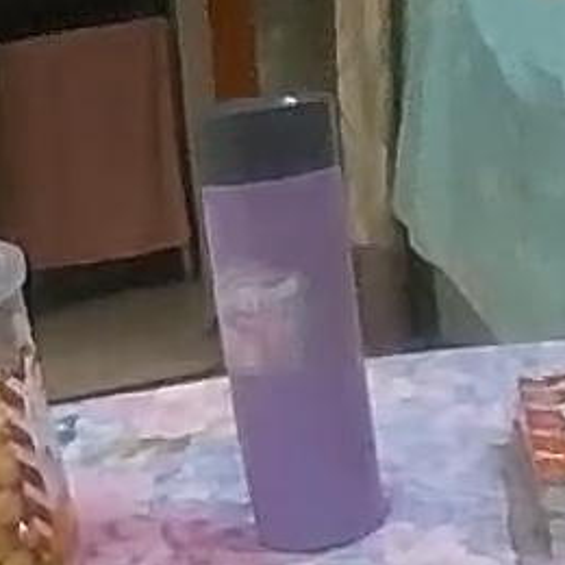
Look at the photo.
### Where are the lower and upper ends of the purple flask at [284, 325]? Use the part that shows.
[322, 551] and [257, 98]

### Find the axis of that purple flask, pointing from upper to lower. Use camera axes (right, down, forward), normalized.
x=0.14, y=0.97, z=0.18

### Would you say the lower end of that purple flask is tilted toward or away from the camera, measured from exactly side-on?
Away

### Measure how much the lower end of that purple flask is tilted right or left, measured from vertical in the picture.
Right by 8°

